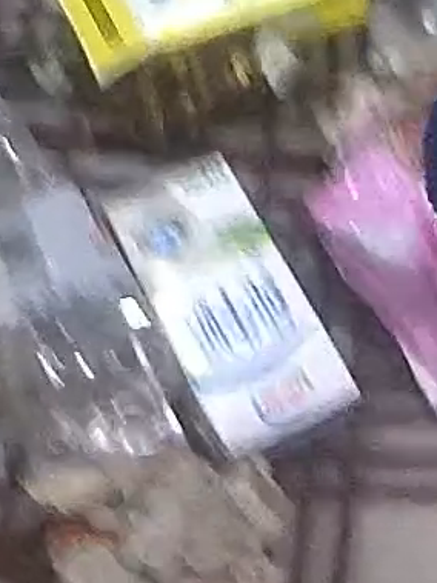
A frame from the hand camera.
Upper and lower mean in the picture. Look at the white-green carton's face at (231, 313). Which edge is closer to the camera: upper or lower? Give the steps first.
Normal (right, down, forward): [0.06, -0.36, -0.93]
Result: Lower.
